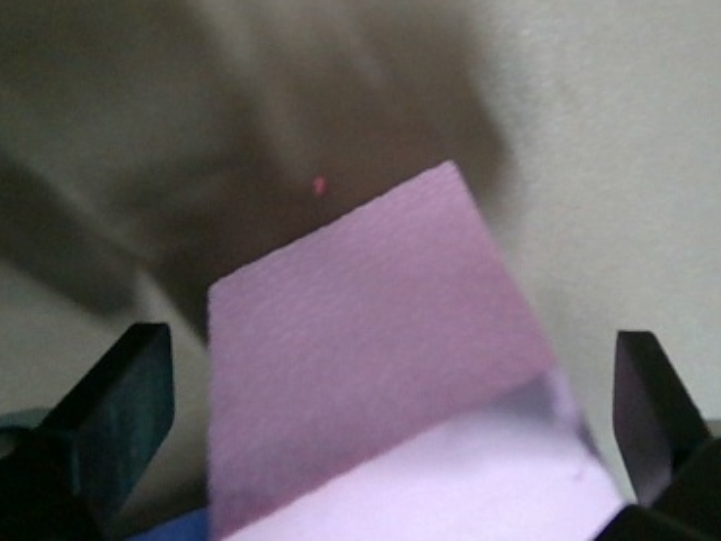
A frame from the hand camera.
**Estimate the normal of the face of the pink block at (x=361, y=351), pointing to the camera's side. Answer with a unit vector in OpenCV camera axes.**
x=-0.44, y=-0.67, z=-0.60

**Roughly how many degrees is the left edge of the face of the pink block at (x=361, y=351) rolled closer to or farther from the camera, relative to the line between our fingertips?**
Farther from the camera by 22 degrees

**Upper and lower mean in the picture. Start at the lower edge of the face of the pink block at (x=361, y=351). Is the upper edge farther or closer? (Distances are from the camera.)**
Farther

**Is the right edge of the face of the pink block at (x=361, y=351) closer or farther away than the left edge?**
Closer

